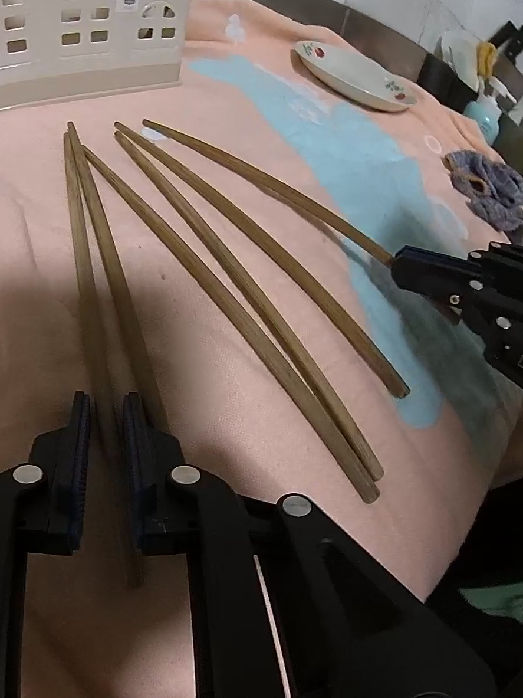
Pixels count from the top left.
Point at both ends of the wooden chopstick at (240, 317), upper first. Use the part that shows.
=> (82, 149) and (373, 501)
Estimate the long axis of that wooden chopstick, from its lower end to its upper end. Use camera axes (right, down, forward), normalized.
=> [-0.63, -0.77, 0.12]
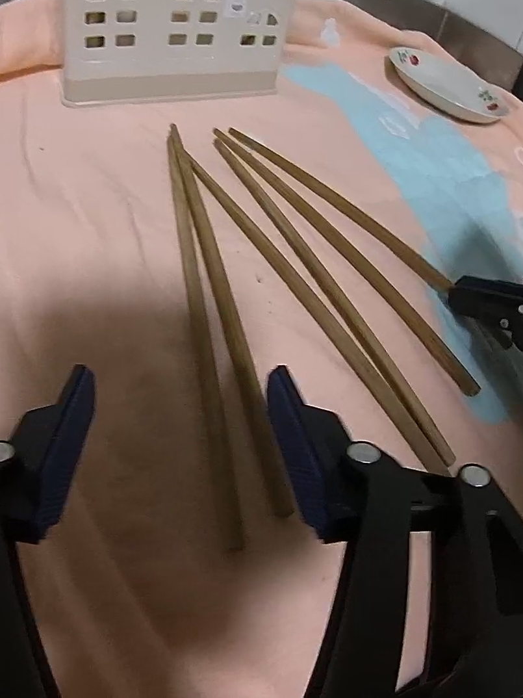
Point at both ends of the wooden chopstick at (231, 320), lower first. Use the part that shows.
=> (284, 516) and (171, 124)
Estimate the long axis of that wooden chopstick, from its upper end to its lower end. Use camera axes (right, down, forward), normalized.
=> [0.28, 0.88, -0.39]
